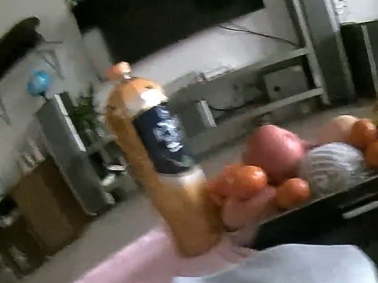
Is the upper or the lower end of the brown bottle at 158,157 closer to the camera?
The upper end.
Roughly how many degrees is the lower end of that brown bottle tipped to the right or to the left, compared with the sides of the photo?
26 deg to the right.
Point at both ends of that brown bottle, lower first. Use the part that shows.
207,250 and 117,63
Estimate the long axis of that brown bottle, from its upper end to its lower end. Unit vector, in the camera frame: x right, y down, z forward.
[0.43, 0.89, 0.15]
